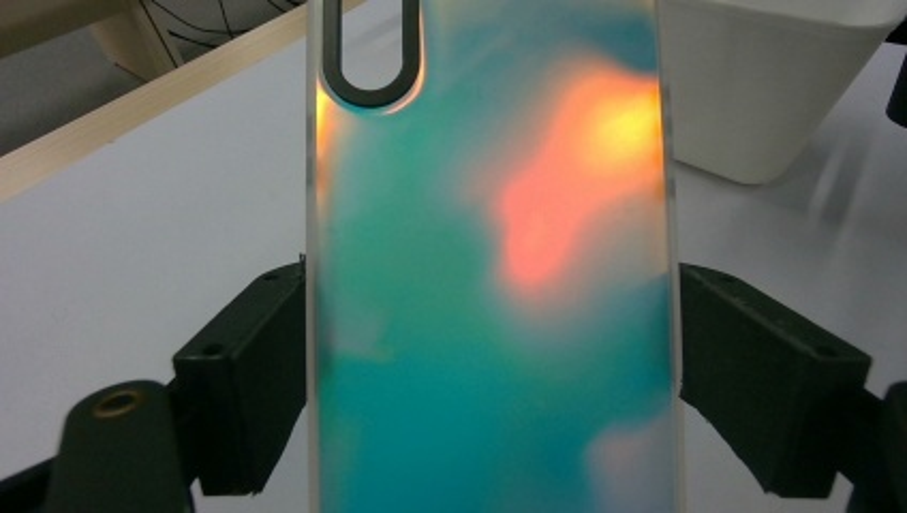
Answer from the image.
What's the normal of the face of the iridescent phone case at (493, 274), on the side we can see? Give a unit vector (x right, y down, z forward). [0.06, 0.04, -1.00]
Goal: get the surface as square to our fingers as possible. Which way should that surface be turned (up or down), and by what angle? Turn it down by 15 degrees
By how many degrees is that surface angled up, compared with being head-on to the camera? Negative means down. -5
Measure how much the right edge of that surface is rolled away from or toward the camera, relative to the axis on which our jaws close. Away by 3 degrees
